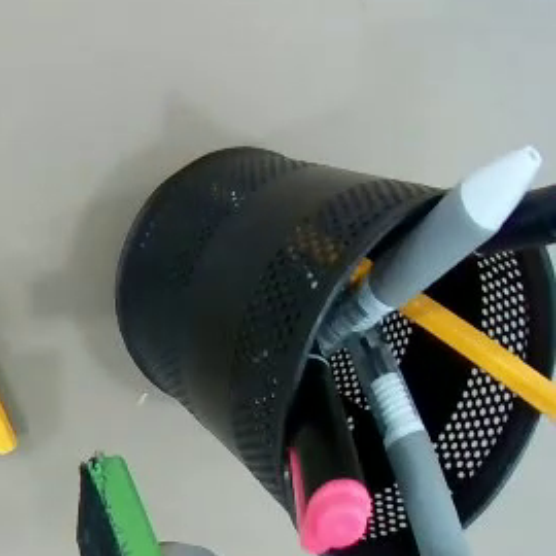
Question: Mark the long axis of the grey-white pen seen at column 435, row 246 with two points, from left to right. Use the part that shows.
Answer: column 326, row 335 and column 536, row 151

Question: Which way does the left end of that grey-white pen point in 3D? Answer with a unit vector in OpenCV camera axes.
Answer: (-0.51, 0.48, 0.72)

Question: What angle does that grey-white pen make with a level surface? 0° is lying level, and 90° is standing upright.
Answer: 48 degrees

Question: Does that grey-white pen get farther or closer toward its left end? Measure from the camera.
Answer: Farther

